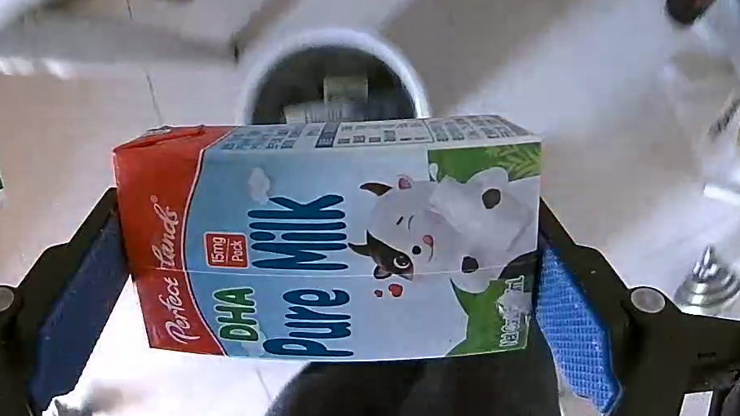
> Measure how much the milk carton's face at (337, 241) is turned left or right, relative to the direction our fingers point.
left by 6 degrees
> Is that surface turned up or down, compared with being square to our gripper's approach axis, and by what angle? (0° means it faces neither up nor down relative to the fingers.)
up by 13 degrees
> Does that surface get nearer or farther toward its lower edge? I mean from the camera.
farther
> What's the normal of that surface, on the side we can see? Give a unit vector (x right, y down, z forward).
[-0.01, 0.32, -0.95]
